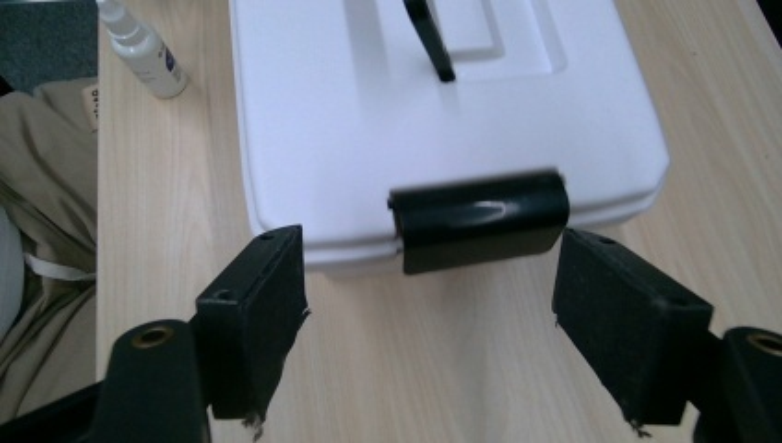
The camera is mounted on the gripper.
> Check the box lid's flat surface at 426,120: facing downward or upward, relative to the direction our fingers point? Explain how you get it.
Normal (right, down, forward): (0.05, -0.27, -0.96)
Fingers: (-0.01, -0.31, 0.95)
Result: Up
